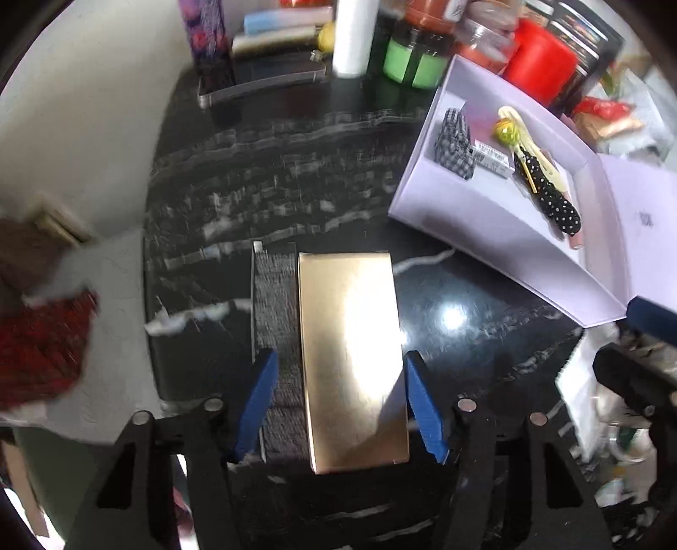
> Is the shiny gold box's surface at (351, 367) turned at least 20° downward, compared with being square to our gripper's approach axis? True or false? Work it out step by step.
Normal (right, down, forward): x=0.04, y=-0.32, z=-0.95
Fingers: x=-0.01, y=-0.22, z=0.97
Result: false
